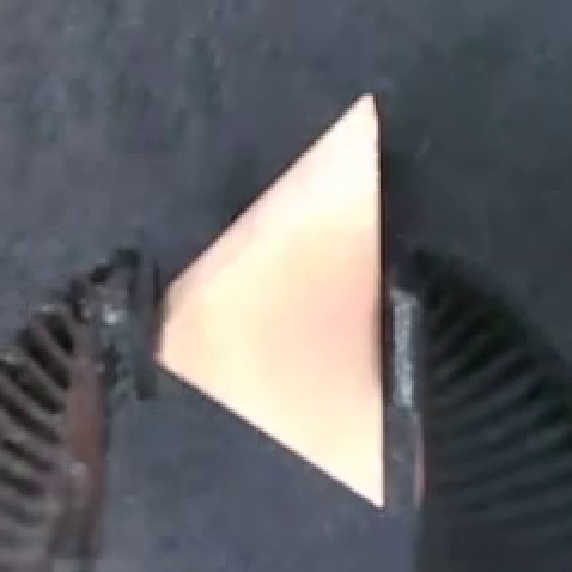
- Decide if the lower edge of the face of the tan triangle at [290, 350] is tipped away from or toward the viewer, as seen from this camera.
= away from the viewer
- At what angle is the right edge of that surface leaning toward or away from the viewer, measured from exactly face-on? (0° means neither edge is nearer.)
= 2° toward the viewer
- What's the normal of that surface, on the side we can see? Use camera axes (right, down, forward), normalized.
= [-0.03, 0.40, -0.92]
